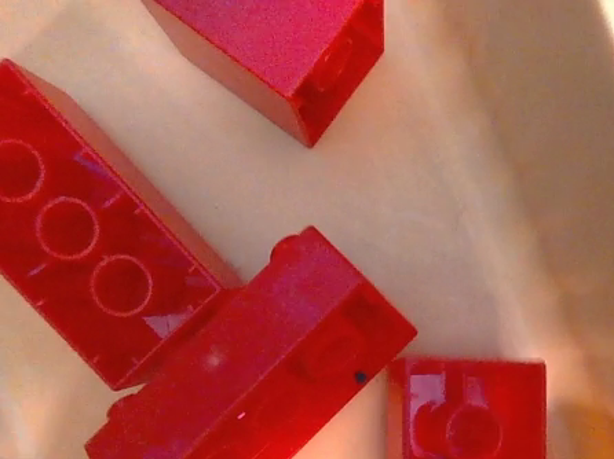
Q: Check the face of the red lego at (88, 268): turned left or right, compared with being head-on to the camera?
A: Left.
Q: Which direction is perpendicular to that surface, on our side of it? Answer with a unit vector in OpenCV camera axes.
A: x=-0.18, y=-0.13, z=-0.98
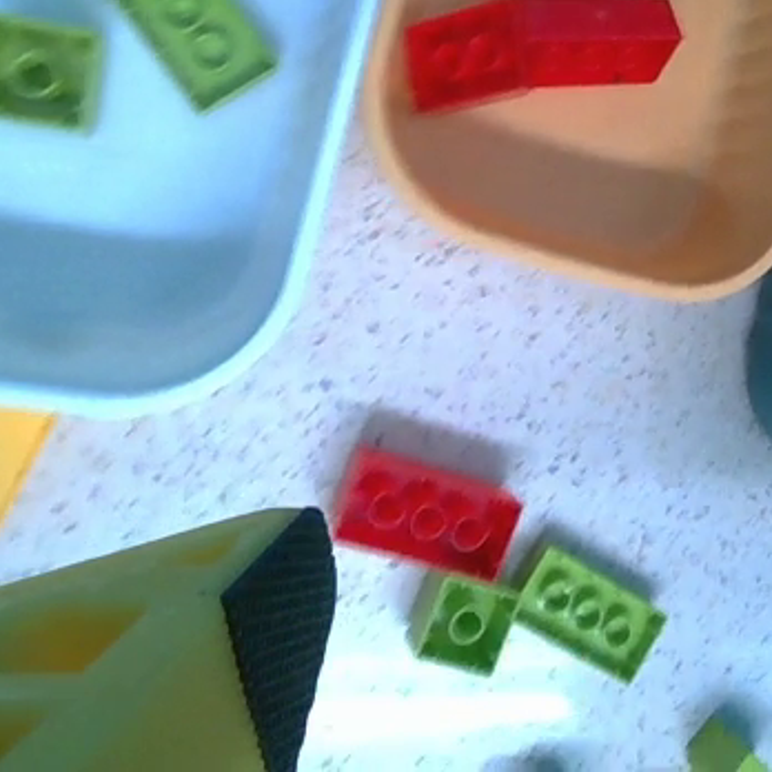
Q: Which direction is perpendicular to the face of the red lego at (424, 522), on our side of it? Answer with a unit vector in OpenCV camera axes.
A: x=0.12, y=0.21, z=-0.97
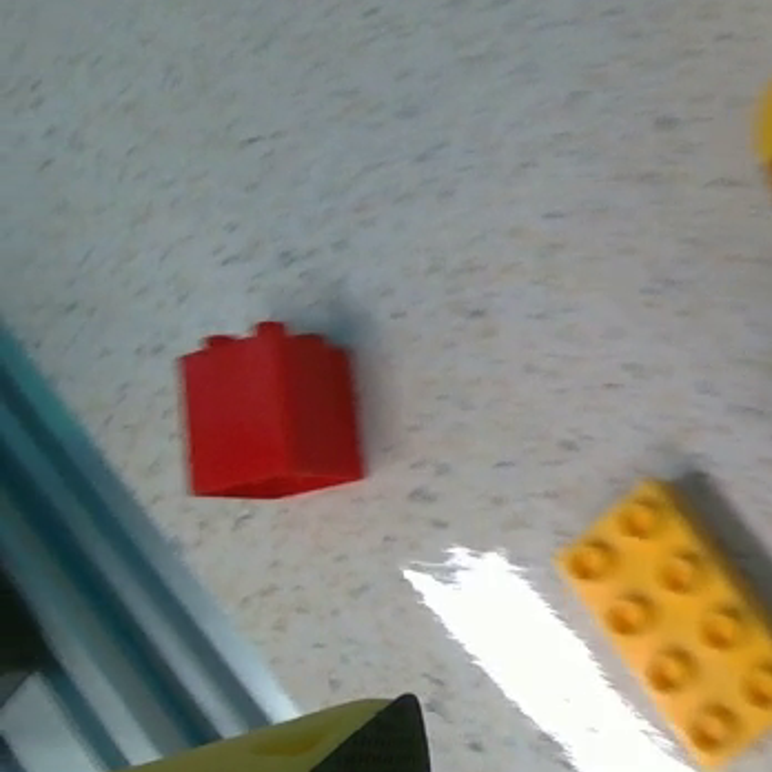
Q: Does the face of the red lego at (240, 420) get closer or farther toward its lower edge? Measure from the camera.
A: Closer.
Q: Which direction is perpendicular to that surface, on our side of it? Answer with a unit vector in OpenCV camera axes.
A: x=-0.54, y=-0.16, z=-0.82
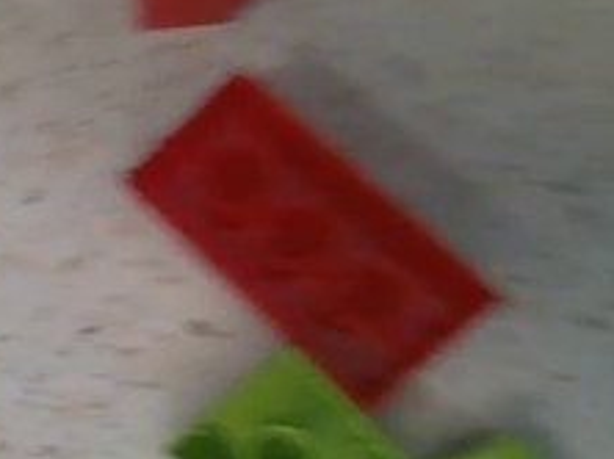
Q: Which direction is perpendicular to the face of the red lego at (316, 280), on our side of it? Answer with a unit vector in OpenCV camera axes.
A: x=0.03, y=-0.07, z=-1.00
